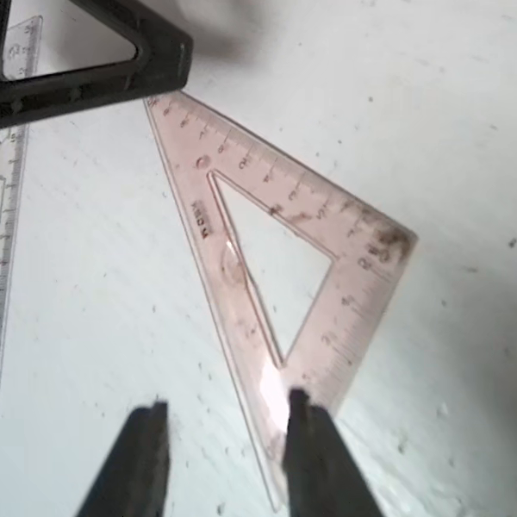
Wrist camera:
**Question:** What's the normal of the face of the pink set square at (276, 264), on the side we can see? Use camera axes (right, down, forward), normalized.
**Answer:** [-0.55, -0.07, -0.83]

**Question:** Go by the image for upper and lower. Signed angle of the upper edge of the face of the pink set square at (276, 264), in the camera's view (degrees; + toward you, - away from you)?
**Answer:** -4

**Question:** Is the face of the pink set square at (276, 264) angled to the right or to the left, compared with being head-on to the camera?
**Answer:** left

